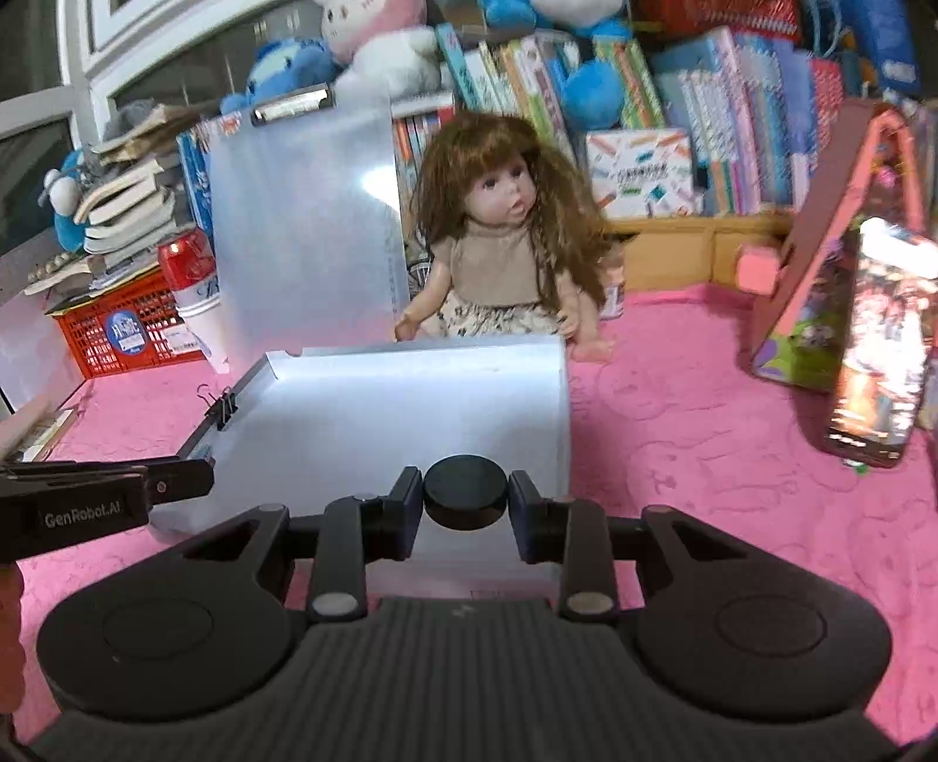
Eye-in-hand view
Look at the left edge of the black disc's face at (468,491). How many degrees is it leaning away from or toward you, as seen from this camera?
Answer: 2 deg toward me
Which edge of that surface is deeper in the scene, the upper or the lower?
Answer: the upper edge
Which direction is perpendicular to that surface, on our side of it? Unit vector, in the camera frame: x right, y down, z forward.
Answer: (0.02, -0.91, -0.40)
